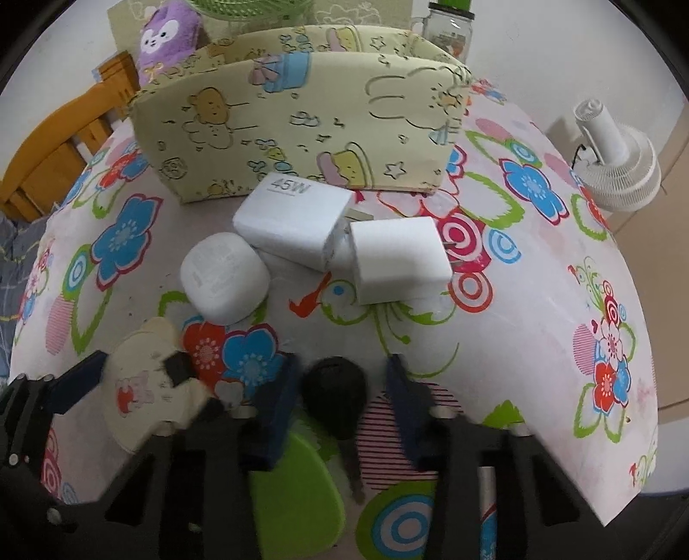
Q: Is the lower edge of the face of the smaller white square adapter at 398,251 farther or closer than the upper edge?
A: Closer.
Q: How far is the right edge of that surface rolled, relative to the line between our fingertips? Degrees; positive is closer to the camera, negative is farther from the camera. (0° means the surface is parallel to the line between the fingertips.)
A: 0
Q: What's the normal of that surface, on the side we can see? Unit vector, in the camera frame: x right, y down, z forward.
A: x=0.00, y=-0.44, z=-0.90
